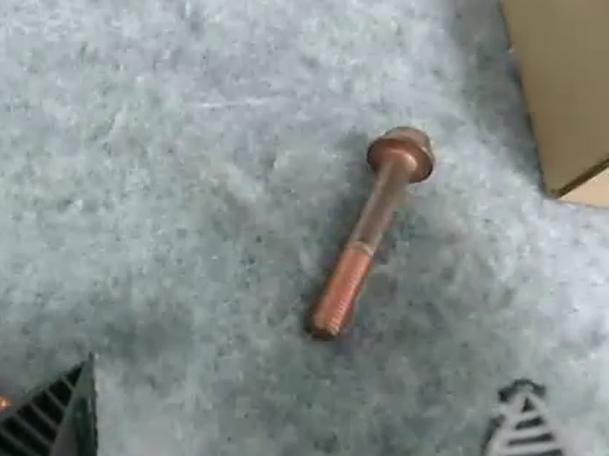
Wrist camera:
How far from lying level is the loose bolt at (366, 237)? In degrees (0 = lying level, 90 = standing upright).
5 deg

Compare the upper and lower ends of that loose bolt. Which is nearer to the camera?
lower

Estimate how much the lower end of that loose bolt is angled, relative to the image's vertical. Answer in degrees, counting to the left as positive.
24

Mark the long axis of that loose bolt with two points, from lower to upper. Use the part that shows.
(321, 338) and (414, 129)

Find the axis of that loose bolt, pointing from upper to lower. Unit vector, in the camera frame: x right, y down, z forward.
[-0.36, 0.78, -0.51]

